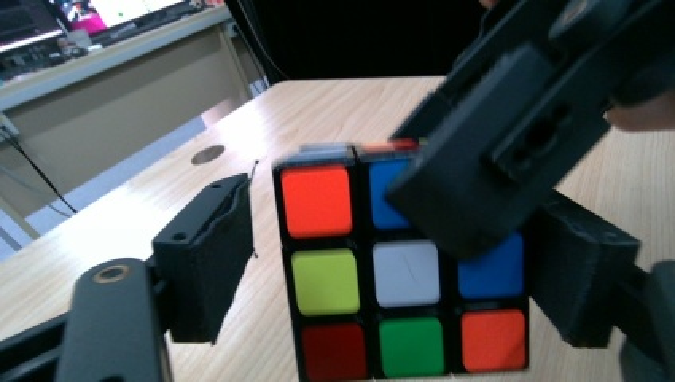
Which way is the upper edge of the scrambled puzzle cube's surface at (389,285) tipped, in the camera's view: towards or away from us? Towards.
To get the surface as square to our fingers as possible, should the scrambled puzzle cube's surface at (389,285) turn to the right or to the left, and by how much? Turn it 3° right.
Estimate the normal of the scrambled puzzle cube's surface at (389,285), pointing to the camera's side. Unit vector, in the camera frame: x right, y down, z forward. [-0.05, 0.19, -0.98]
